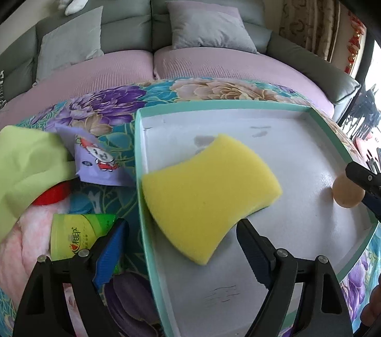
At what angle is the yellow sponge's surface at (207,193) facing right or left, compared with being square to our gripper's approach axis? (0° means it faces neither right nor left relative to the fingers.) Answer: 0 deg
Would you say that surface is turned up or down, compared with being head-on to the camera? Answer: up
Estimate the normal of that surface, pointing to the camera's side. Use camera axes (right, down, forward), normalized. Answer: [0.06, -0.56, -0.83]
